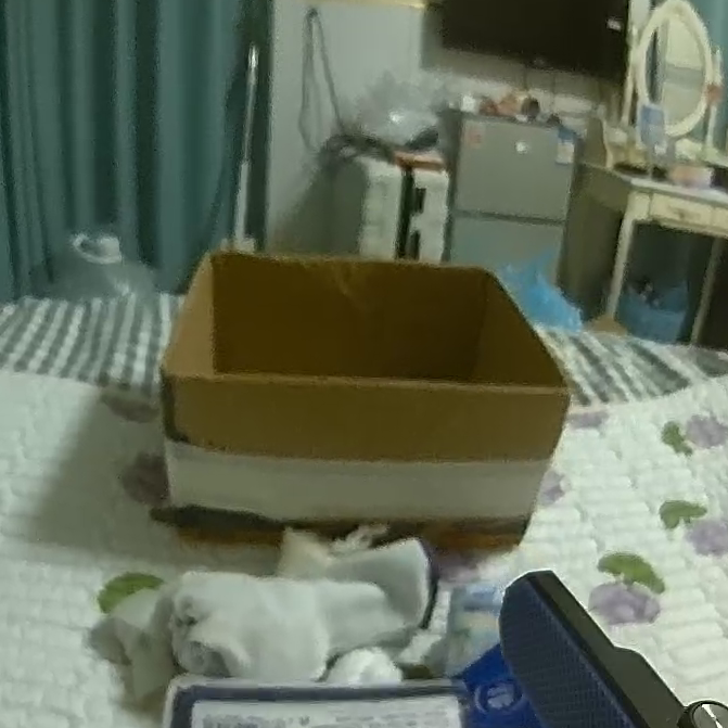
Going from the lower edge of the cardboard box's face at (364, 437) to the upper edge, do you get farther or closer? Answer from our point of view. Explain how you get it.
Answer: Normal (right, down, forward): (0.12, 0.45, -0.89)
Result: Closer.
